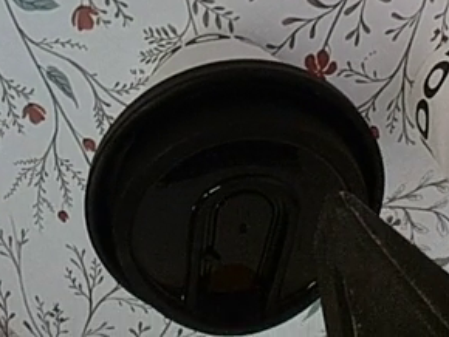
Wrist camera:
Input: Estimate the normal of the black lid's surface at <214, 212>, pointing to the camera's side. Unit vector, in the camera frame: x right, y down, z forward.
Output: [0.11, 0.40, -0.91]
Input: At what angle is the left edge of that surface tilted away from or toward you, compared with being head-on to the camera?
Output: toward me by 6°
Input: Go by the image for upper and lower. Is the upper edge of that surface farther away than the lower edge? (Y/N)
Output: N
